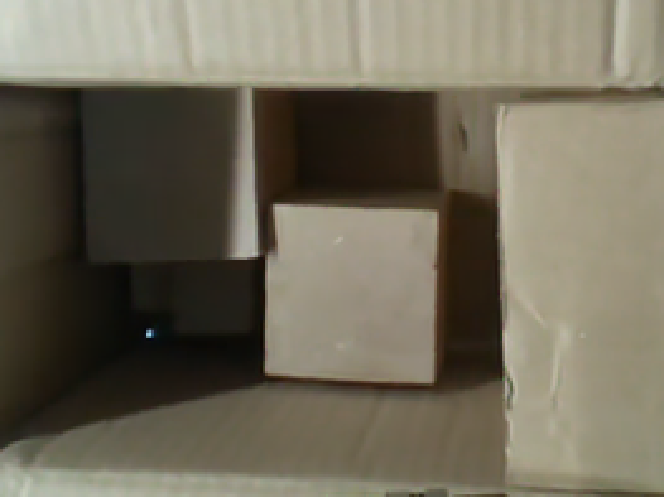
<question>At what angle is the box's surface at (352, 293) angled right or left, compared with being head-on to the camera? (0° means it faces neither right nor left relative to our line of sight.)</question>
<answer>10° left</answer>
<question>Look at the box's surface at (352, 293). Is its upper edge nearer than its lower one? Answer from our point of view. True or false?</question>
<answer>true</answer>
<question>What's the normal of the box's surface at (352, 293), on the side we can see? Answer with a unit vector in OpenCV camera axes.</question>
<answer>[-0.18, 0.15, -0.97]</answer>
